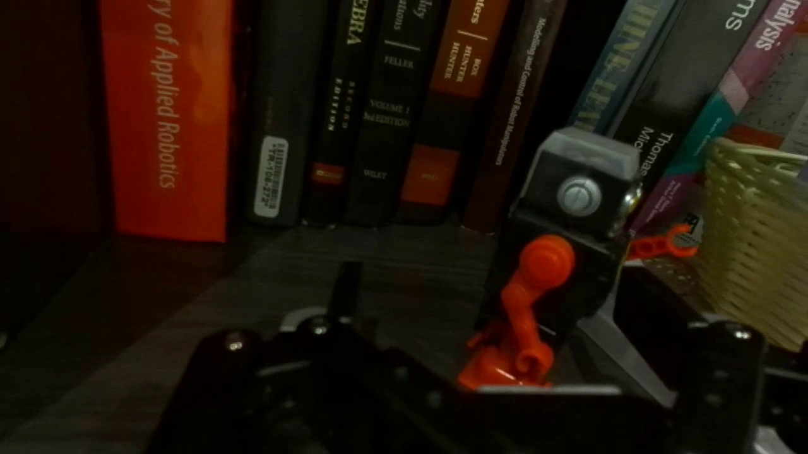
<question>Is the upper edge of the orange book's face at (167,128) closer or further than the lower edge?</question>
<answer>Closer</answer>
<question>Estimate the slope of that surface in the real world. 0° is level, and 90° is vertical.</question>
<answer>88 deg</answer>
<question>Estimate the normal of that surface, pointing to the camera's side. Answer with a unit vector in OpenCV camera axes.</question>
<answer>(0.17, 0.43, -0.89)</answer>
